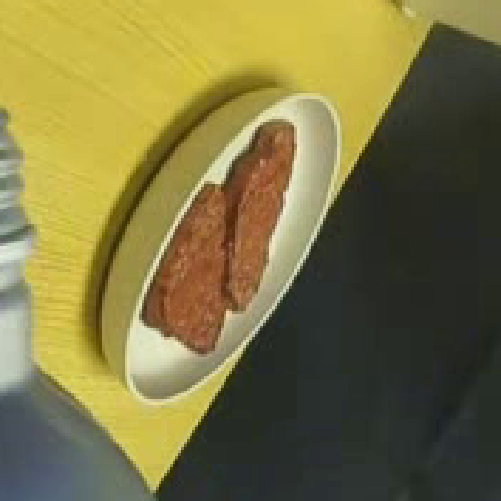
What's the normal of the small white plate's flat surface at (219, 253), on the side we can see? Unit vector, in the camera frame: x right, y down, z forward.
[0.82, 0.41, -0.40]

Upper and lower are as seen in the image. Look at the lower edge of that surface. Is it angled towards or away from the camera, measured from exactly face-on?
away

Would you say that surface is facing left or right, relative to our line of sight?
right

